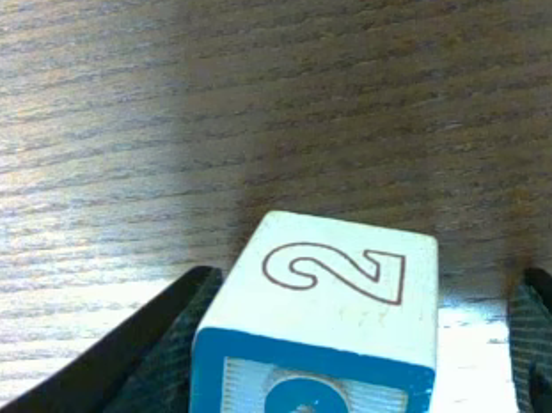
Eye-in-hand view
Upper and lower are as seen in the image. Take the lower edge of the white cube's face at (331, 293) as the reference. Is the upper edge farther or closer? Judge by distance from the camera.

farther

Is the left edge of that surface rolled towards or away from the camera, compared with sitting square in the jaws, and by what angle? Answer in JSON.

{"direction": "towards", "degrees": 6}

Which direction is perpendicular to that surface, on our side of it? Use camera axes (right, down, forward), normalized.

[0.05, -0.87, -0.49]

